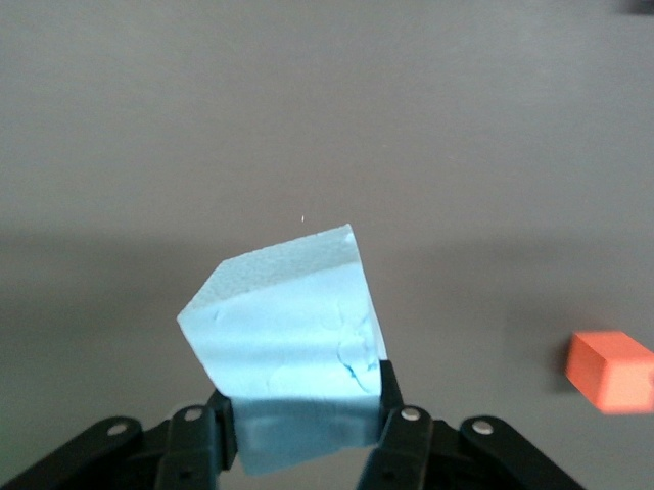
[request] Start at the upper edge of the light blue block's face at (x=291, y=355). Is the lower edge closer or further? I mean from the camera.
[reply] Further.
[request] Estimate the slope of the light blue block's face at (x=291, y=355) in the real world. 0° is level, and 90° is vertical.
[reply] 2 degrees.
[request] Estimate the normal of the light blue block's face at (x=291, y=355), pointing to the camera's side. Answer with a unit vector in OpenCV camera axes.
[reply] x=-0.01, y=0.28, z=-0.96
